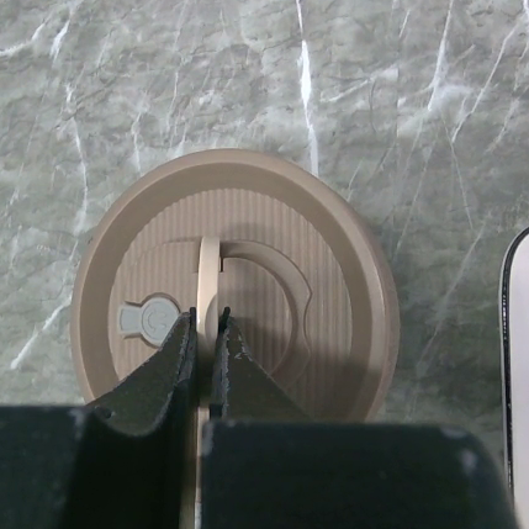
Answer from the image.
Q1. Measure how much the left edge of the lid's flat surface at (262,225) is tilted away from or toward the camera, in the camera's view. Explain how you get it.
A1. Normal (right, down, forward): (-0.06, -0.13, -0.99)
Result: 4 deg away

